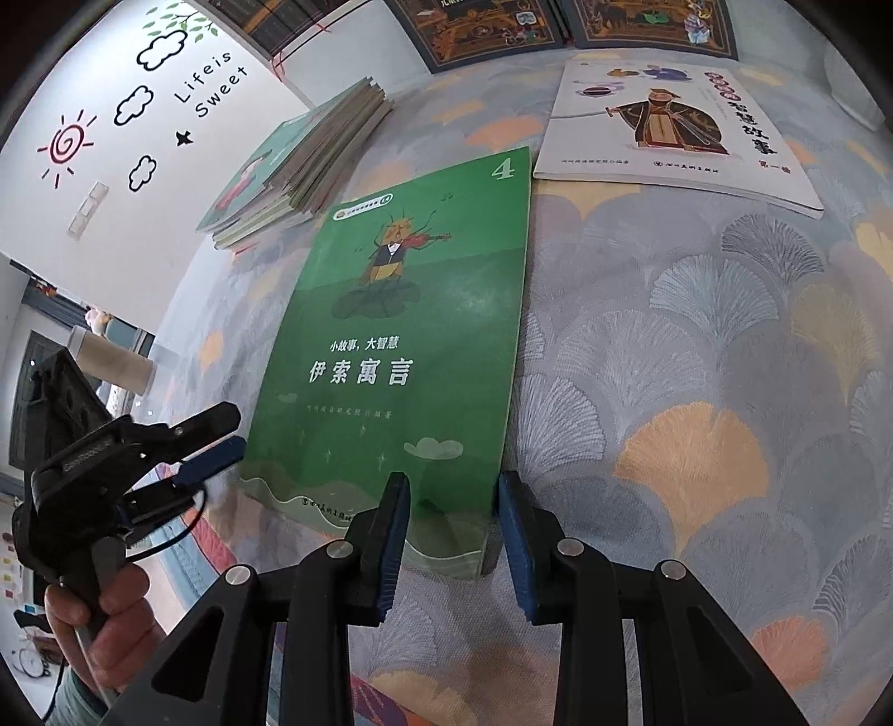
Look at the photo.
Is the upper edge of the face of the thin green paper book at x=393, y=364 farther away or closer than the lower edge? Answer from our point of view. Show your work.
Normal (right, down, forward): x=-0.45, y=-0.37, z=-0.81
Result: farther away
